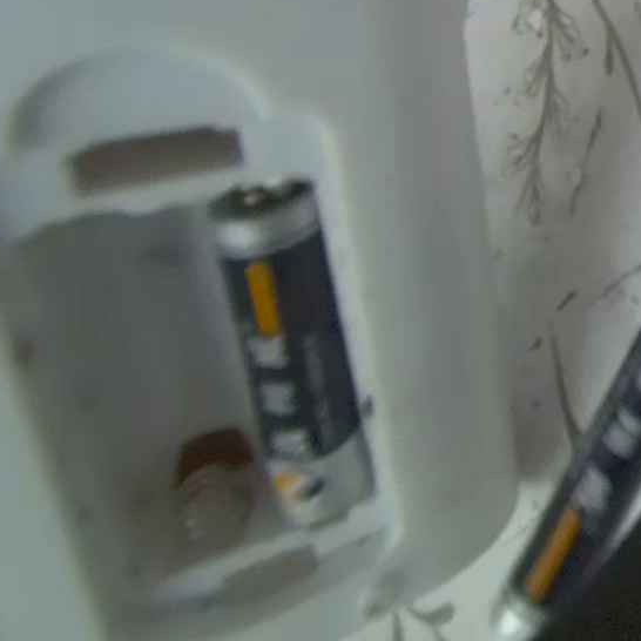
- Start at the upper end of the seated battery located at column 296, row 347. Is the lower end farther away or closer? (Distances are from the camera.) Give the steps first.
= Ends: lower column 334, row 525; upper column 261, row 180
Axis, upper to lower (right, down, forward): x=0.23, y=0.75, z=0.62
Result: Farther away
